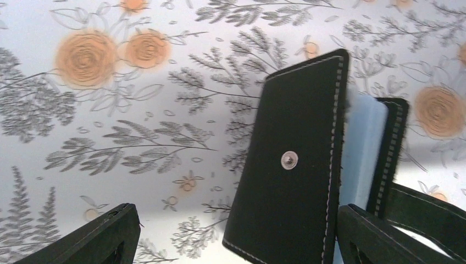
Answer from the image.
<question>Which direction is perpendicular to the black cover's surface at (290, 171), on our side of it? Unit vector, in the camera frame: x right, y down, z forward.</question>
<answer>[-0.75, -0.30, -0.59]</answer>
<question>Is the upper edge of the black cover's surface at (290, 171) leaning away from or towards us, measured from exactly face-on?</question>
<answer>away from us</answer>
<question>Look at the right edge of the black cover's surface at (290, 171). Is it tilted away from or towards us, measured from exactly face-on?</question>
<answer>towards us</answer>
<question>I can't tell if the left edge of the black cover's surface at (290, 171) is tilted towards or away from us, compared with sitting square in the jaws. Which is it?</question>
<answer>away from us</answer>
